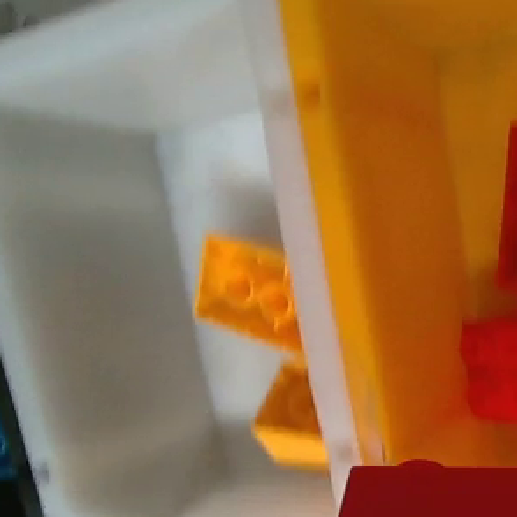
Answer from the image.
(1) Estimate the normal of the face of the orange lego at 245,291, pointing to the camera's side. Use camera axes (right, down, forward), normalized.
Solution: x=-0.56, y=0.01, z=-0.83
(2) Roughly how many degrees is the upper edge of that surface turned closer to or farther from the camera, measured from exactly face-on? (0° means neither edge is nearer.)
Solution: 4 deg closer
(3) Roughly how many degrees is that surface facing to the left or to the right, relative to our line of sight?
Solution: 35 deg left
